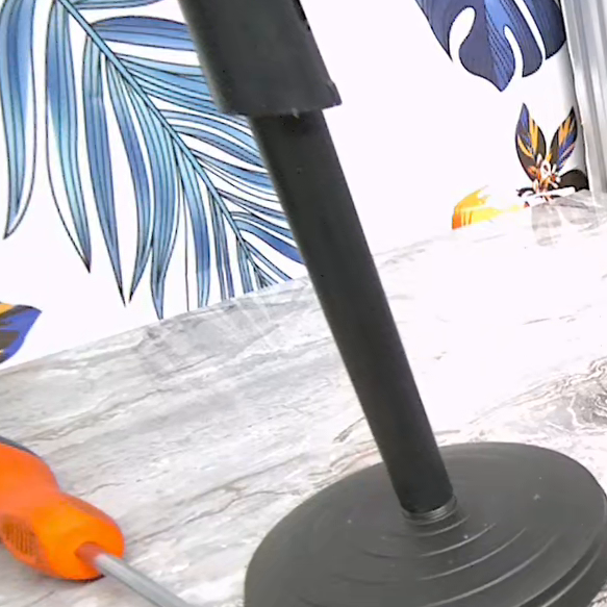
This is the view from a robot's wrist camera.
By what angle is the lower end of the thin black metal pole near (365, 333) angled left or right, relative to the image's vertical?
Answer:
20 degrees right
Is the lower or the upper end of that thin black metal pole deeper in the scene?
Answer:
the lower end
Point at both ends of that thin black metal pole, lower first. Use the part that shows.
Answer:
(433, 514) and (284, 114)
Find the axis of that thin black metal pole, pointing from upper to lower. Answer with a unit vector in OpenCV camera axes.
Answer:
[0.27, 0.90, 0.34]
